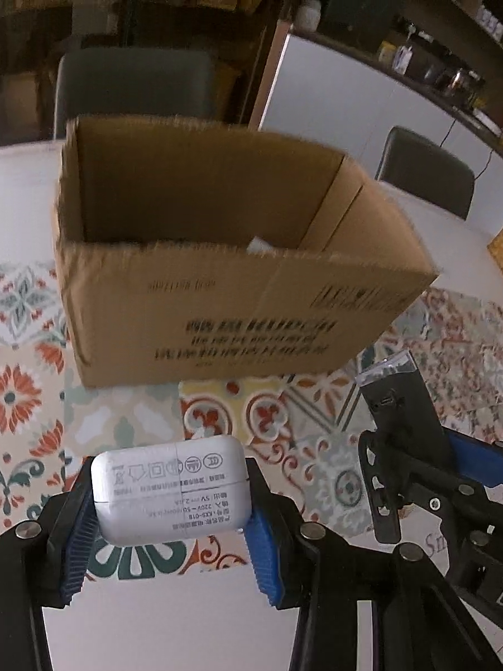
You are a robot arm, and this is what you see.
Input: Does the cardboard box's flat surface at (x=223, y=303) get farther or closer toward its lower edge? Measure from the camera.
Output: Farther
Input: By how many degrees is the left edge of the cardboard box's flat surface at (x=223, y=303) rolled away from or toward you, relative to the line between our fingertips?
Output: Toward by 7 deg
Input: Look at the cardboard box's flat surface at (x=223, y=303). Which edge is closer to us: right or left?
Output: Left
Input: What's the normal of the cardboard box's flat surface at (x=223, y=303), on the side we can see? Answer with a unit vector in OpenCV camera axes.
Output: x=0.22, y=0.86, z=-0.46
